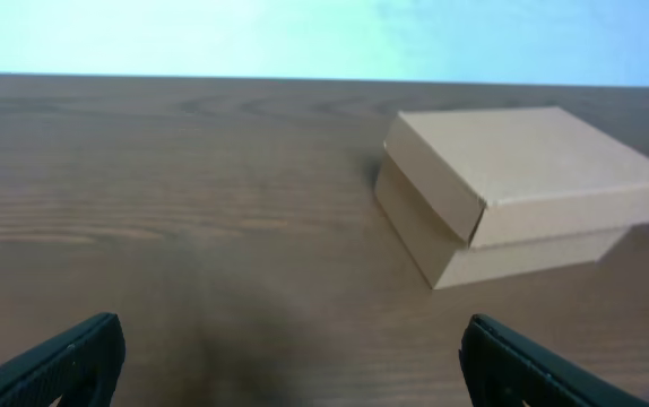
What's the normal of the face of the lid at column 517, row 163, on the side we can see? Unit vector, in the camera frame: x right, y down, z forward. (0.14, -0.76, -0.63)
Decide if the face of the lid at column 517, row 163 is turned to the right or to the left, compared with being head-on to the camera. To the right.
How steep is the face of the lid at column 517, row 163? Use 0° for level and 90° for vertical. 2 deg.
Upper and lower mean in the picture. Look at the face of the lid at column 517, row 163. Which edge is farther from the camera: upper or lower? The upper edge.
